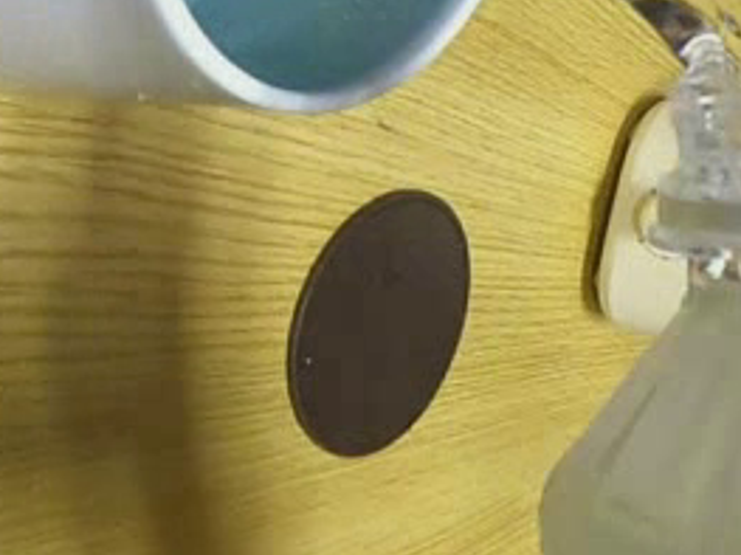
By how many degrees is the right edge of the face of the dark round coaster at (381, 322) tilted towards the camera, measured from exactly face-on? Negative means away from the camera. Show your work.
Normal (right, down, forward): [0.76, 0.14, -0.63]
Result: -52
